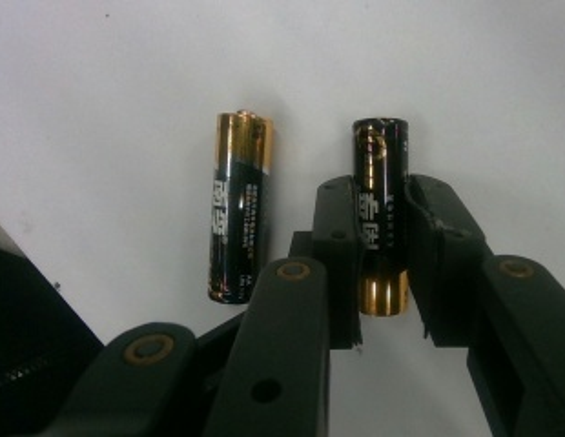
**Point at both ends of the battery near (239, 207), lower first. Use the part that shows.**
(230, 303) and (247, 111)

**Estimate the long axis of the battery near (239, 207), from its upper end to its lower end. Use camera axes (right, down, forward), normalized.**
x=-0.09, y=0.99, z=0.09

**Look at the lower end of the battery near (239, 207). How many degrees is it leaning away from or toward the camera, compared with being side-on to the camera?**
Away by 4 degrees

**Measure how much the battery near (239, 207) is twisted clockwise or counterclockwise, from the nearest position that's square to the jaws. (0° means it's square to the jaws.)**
Clockwise by 6 degrees

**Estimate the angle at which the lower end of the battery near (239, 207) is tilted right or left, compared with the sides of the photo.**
Left by 5 degrees

